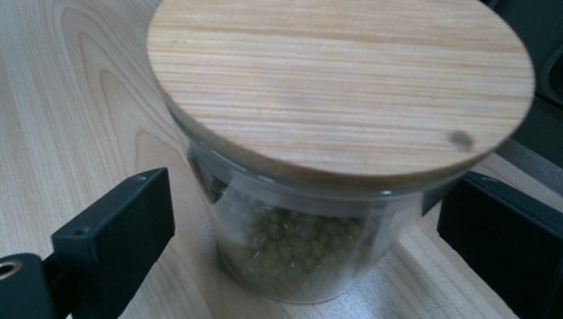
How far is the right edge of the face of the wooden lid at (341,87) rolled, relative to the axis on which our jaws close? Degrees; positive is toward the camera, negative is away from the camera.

-2

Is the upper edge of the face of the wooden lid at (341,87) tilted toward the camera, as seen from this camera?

No.

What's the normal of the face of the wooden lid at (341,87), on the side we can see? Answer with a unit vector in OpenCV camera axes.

(0.04, -0.56, -0.83)

